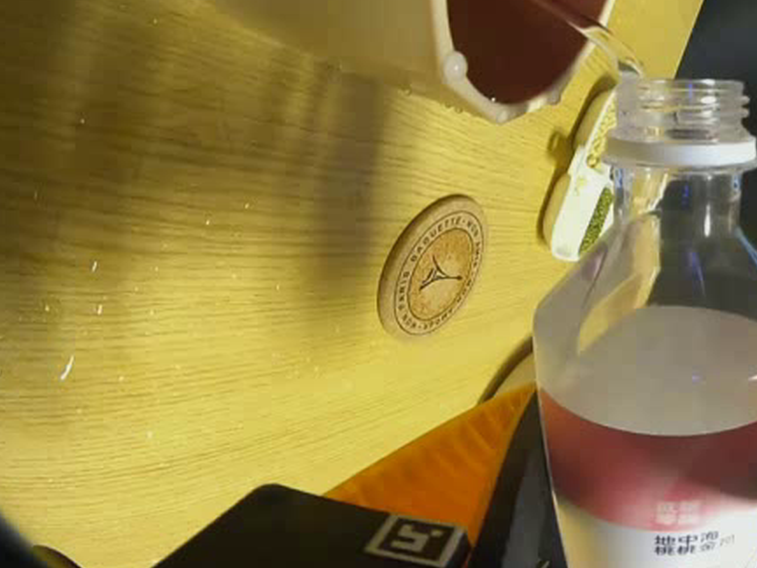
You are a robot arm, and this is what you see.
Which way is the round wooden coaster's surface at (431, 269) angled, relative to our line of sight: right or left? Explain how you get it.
Normal (right, down, forward): (0.70, 0.32, -0.64)
Result: Right
